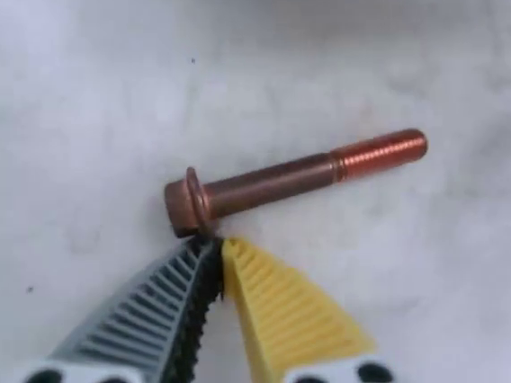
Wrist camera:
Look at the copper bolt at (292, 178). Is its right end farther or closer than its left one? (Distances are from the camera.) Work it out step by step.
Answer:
Ends: right (427, 140); left (167, 212)
Axis, left to right (right, down, forward): x=0.95, y=-0.27, z=0.16
Result: Farther
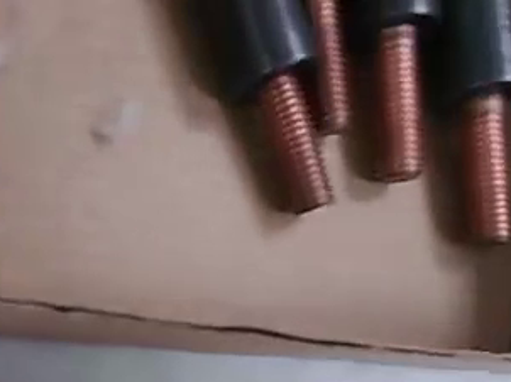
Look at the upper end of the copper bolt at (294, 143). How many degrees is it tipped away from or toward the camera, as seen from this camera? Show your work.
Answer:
Ends: upper (272, 77); lower (316, 208)
Axis, lower to upper (right, down, forward): x=-0.35, y=-0.93, z=0.07
Result: 6° away
